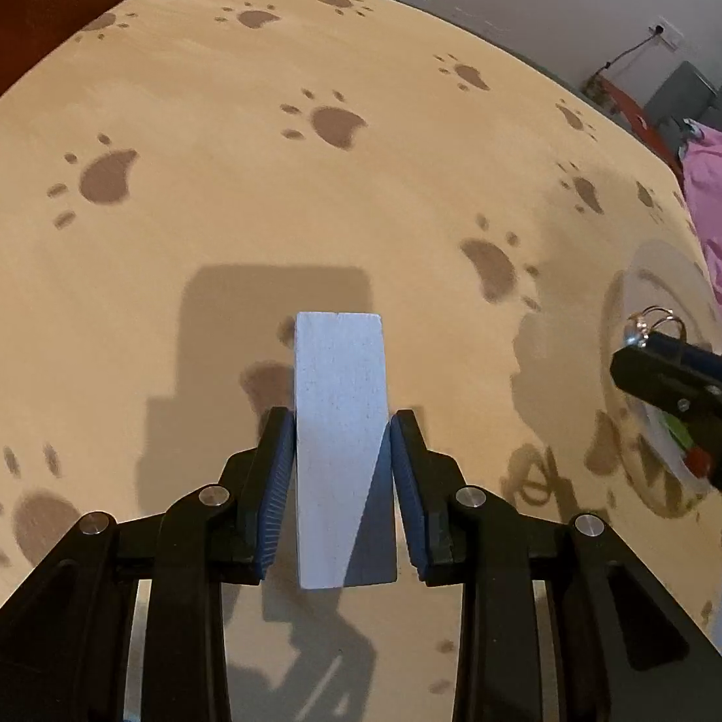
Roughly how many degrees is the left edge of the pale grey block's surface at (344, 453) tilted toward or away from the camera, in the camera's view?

toward by 10 deg

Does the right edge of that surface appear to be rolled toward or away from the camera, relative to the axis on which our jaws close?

away

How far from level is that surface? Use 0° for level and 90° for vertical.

5 deg

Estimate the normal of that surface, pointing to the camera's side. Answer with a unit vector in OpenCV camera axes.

[0.21, -0.30, -0.93]

